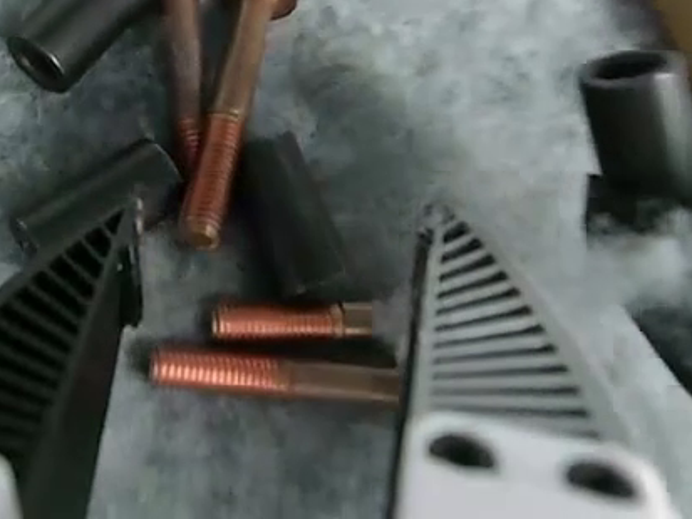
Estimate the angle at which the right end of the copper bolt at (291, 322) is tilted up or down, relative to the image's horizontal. 0 degrees
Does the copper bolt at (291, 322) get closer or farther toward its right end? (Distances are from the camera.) farther
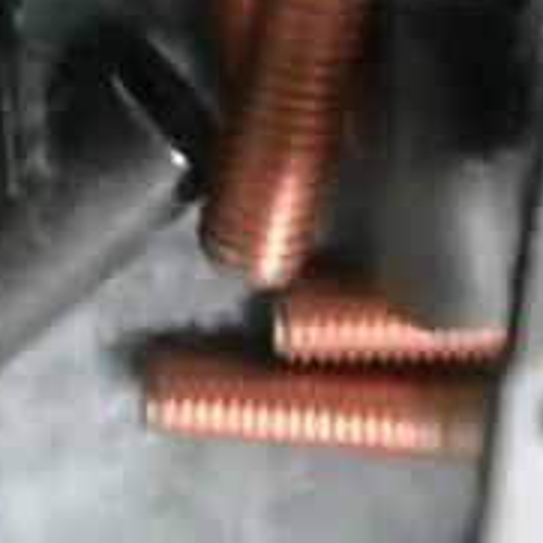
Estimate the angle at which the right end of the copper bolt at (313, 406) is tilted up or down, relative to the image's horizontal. 4 degrees down
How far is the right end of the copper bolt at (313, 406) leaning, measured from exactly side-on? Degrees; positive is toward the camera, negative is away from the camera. -4
